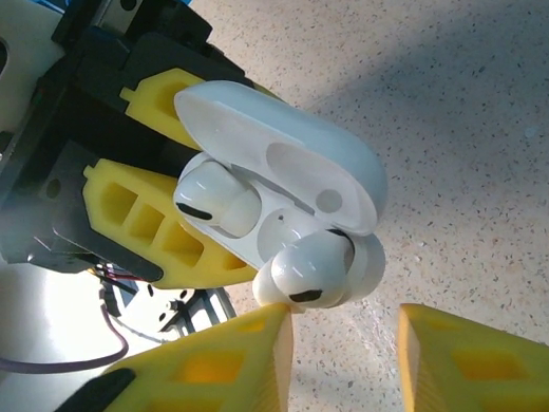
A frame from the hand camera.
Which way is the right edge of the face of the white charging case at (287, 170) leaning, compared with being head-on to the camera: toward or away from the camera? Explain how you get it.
Normal (right, down, forward): (-0.63, 0.59, -0.50)
Result: Toward the camera.
